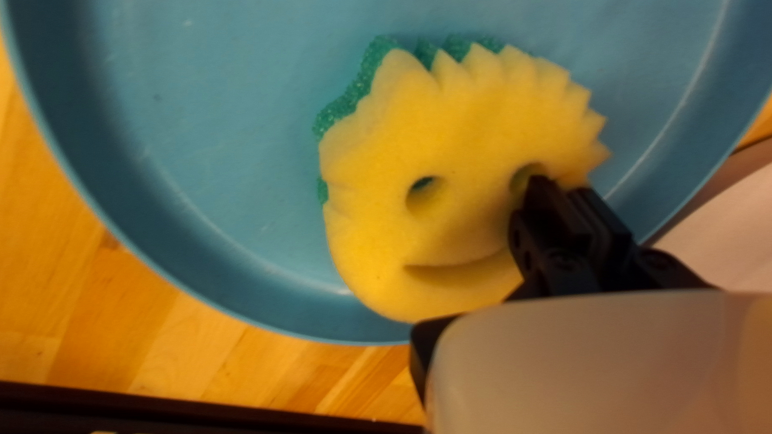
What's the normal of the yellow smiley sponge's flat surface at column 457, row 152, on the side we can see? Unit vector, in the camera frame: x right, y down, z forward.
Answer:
x=0.26, y=0.52, z=-0.81
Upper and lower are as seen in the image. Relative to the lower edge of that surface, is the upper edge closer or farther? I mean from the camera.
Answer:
closer
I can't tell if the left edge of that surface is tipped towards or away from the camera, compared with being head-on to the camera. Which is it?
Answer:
towards the camera
